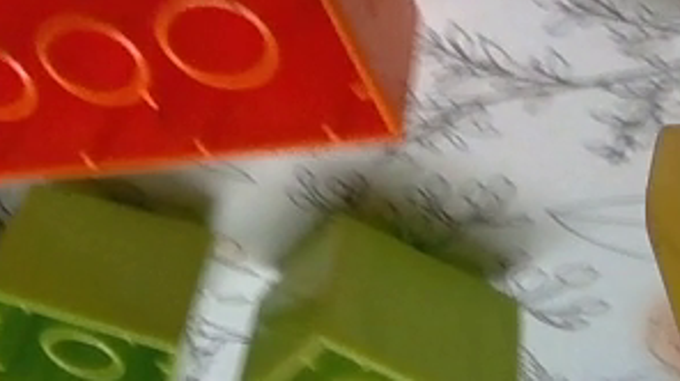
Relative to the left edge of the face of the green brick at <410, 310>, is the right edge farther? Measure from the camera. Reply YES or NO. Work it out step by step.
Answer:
Normal (right, down, forward): [0.46, -0.46, -0.76]
Result: YES
